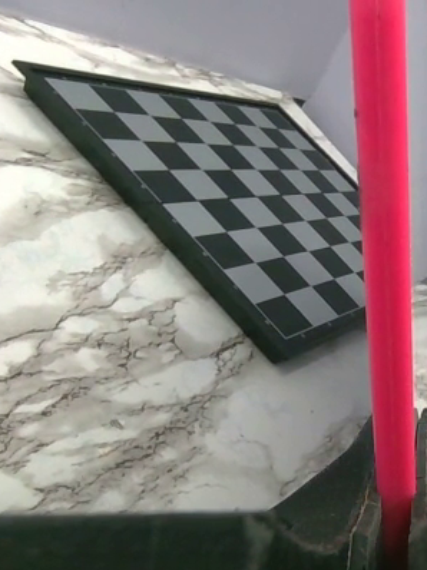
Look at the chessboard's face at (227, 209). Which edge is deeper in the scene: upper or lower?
the upper edge

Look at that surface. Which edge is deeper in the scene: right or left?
the right edge

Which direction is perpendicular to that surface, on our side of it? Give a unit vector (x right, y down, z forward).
(0.40, -0.70, -0.60)

